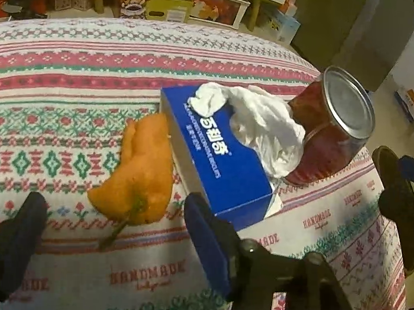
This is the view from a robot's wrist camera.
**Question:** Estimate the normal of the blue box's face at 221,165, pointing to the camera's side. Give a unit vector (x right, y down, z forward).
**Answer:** [0.41, -0.49, -0.77]

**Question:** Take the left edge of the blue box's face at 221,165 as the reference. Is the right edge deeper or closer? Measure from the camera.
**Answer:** deeper

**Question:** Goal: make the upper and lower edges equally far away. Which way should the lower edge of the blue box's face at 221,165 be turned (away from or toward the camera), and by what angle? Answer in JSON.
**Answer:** {"turn": "away", "degrees": 31}

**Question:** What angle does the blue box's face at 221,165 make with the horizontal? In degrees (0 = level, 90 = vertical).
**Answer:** 1°

